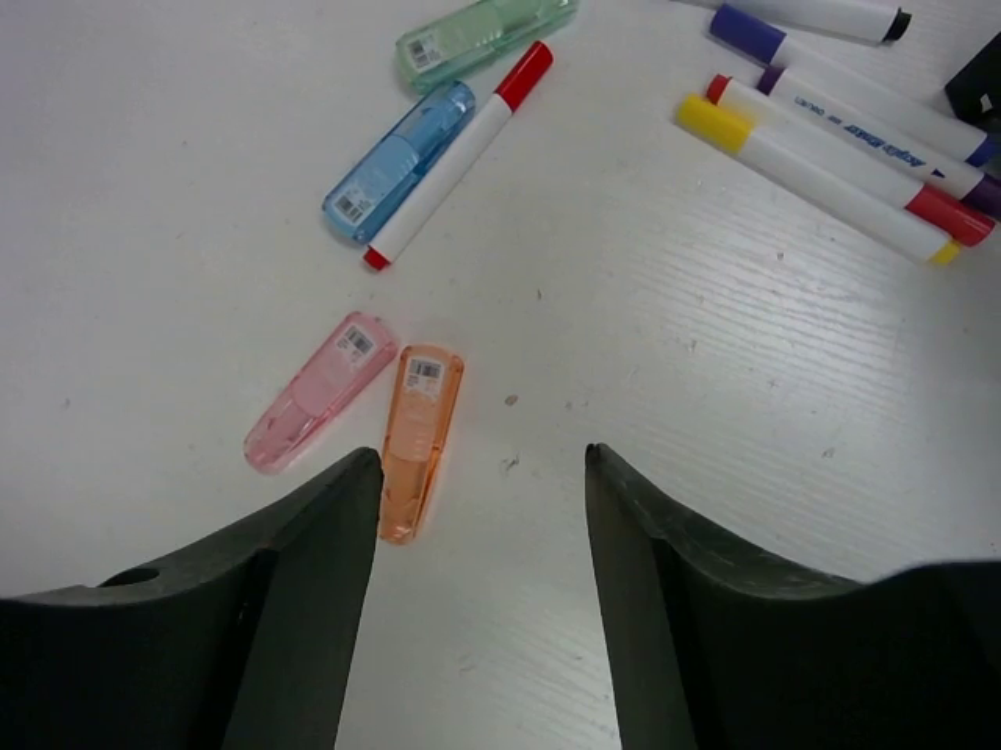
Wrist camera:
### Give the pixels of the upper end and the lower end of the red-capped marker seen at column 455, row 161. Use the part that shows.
column 547, row 47 and column 371, row 267

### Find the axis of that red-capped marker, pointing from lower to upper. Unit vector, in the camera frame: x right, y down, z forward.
x=0.62, y=-0.78, z=0.00

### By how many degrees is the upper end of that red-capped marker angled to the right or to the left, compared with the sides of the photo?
39° right.

